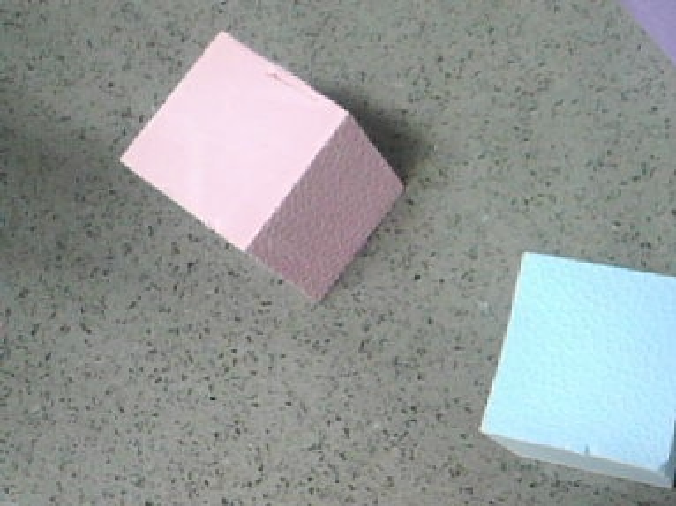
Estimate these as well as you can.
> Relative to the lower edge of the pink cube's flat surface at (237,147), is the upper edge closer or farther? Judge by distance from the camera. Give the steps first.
Normal (right, down, forward): [-0.37, -0.35, -0.86]
Result: Farther
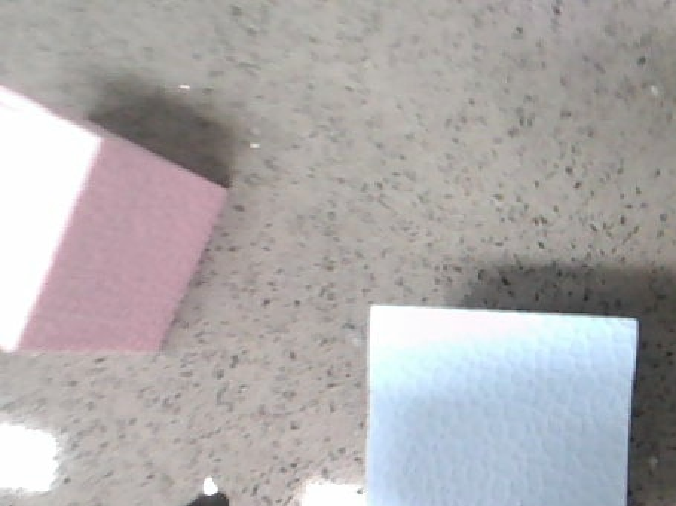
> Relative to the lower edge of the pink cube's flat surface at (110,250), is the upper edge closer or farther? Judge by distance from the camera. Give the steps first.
Normal (right, down, forward): [0.83, 0.40, -0.40]
Result: Closer
